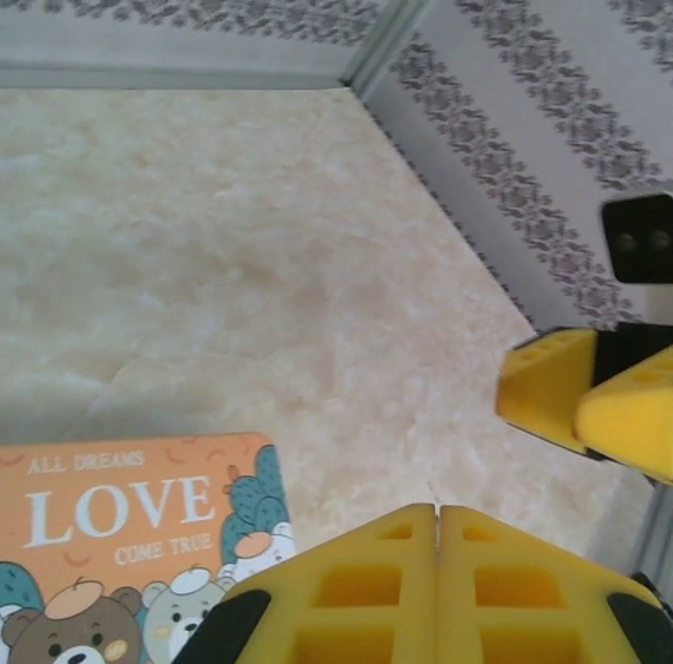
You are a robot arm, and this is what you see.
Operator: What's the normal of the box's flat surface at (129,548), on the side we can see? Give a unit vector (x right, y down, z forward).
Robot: x=0.49, y=-0.50, z=-0.72
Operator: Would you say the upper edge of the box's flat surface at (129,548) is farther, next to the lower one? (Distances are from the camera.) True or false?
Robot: True.
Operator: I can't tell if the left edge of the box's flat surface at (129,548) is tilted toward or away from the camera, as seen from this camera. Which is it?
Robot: Toward.
